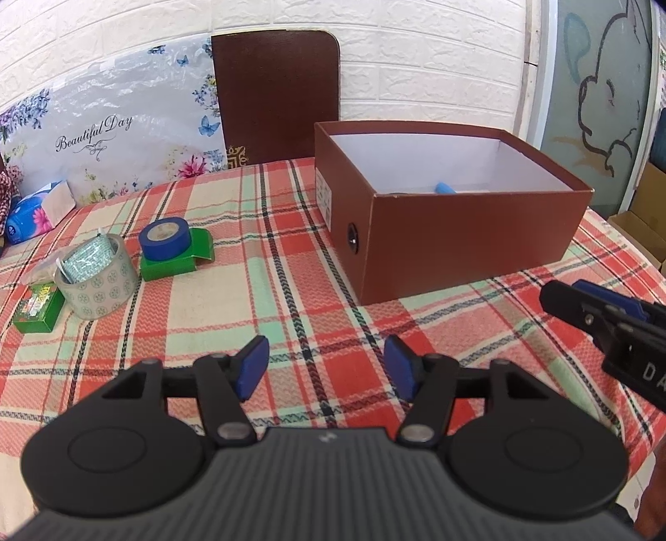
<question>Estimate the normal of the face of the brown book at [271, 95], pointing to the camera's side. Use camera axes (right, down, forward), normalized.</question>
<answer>x=0.27, y=0.58, z=-0.76</answer>
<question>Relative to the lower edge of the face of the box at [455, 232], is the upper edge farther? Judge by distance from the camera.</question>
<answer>no</answer>
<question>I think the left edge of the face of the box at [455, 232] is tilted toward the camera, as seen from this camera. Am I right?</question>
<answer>yes</answer>
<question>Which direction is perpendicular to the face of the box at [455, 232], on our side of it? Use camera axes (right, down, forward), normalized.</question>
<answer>x=0.24, y=0.69, z=-0.68</answer>
